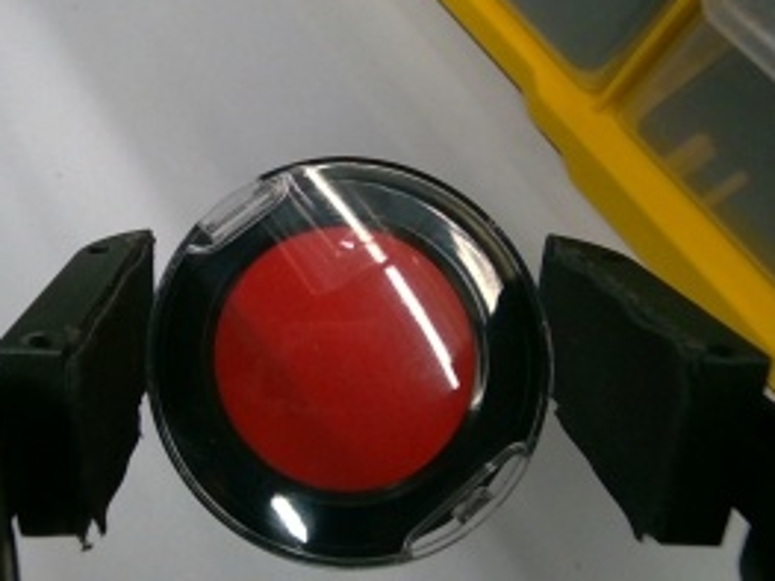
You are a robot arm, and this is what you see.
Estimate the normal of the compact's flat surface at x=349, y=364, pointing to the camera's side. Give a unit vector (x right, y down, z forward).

[0.16, -0.10, -0.98]

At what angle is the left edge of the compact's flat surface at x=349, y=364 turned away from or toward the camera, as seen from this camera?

toward by 6°

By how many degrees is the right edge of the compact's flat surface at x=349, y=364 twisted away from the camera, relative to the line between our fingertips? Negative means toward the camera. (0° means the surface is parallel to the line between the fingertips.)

0

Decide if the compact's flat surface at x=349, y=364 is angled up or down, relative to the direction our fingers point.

up

